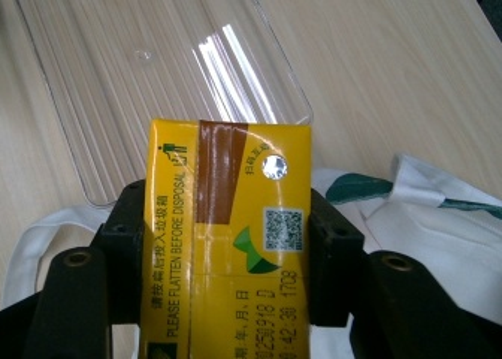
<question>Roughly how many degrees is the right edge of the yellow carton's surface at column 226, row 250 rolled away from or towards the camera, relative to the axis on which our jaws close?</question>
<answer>1 deg towards the camera.</answer>
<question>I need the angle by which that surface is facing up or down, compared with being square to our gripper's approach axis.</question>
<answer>24 deg up.</answer>
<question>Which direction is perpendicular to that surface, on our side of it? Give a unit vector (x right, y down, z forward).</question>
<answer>(0.19, -0.10, -0.98)</answer>
